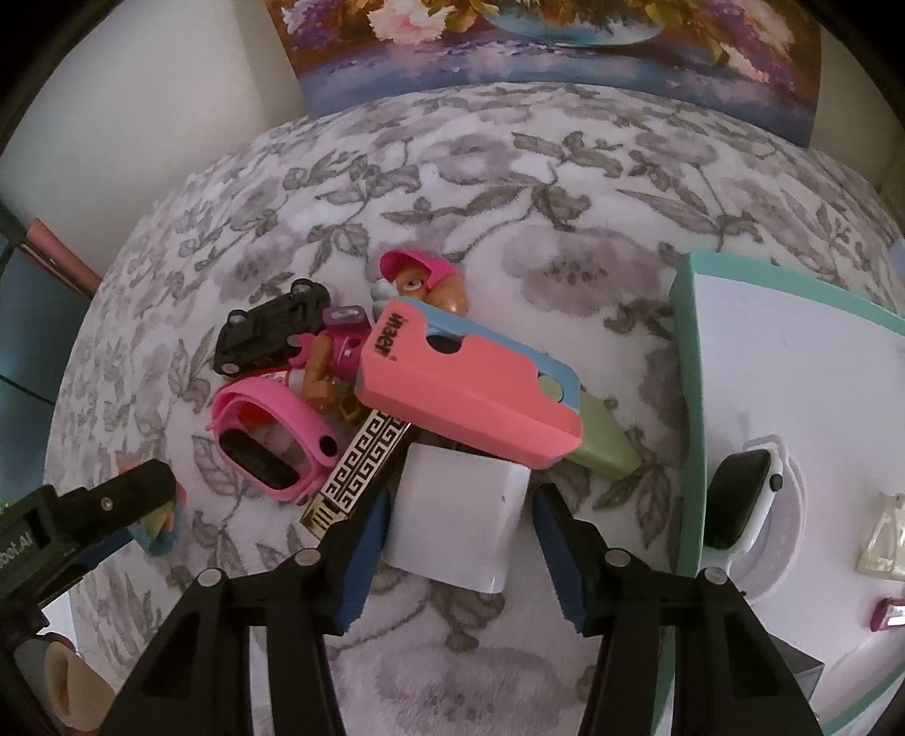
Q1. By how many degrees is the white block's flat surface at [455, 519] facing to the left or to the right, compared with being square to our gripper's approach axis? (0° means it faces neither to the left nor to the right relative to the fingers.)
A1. 10 degrees left

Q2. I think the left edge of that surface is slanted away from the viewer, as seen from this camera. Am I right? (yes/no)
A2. yes

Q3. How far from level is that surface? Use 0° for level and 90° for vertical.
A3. 4 degrees

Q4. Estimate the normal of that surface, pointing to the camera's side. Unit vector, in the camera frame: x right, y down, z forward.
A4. x=-0.16, y=-0.36, z=-0.92

